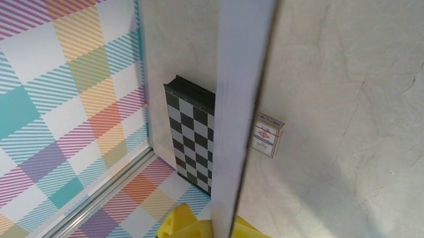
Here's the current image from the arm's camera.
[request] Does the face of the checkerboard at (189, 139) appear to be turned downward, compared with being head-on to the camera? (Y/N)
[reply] Y
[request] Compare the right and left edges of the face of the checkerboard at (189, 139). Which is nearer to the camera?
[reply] The right edge.
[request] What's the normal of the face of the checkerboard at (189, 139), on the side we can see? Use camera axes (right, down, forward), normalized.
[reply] [-0.60, 0.56, -0.57]
